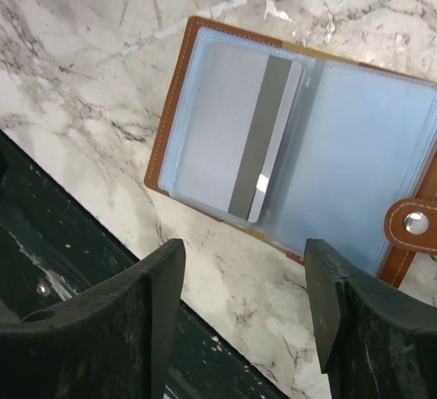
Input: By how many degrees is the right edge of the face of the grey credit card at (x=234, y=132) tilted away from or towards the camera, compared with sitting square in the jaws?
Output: 23 degrees towards the camera
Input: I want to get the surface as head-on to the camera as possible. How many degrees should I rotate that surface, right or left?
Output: Turn it 26 degrees right
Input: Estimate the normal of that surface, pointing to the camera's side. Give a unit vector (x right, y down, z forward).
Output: (-0.48, 0.11, -0.87)
